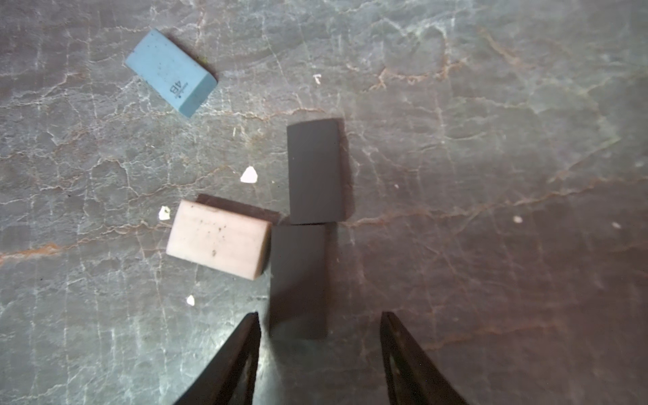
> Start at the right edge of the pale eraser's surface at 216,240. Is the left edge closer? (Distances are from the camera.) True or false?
False.
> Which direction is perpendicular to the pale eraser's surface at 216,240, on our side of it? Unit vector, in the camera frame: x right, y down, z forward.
x=-0.09, y=-0.13, z=-0.99
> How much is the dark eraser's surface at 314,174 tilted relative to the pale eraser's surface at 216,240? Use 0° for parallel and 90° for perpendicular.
1°.
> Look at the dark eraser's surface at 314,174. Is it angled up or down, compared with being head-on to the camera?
Up.
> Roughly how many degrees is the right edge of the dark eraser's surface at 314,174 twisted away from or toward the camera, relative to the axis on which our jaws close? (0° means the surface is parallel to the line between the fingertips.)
Toward by 7°.
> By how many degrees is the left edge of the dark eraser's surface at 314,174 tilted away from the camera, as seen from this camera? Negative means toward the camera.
8
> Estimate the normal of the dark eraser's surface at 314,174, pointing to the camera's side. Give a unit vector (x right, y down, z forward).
x=-0.10, y=-0.13, z=-0.99
